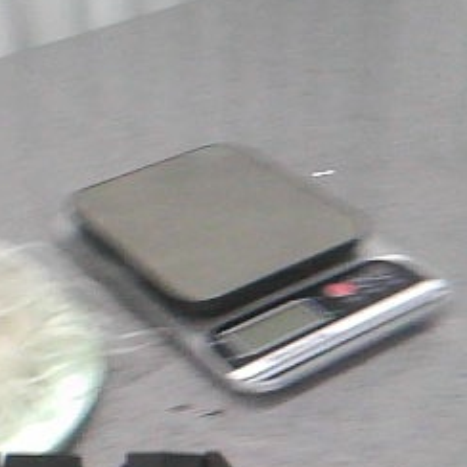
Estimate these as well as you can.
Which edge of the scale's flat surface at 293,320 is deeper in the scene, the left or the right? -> right
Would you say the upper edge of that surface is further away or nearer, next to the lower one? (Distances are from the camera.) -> further away
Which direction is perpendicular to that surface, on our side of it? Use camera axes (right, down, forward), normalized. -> x=0.10, y=-0.79, z=-0.61
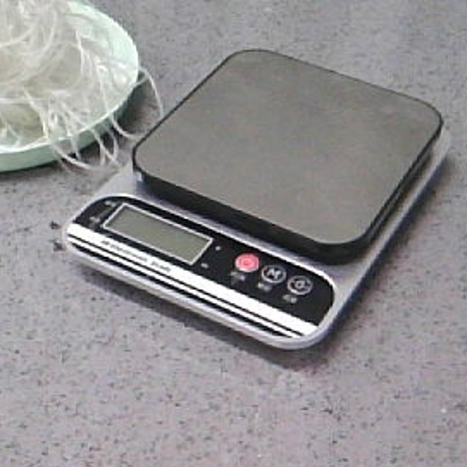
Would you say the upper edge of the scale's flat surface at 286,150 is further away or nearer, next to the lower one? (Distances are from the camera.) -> further away
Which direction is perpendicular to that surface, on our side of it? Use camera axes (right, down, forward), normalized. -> x=0.04, y=-0.75, z=-0.66
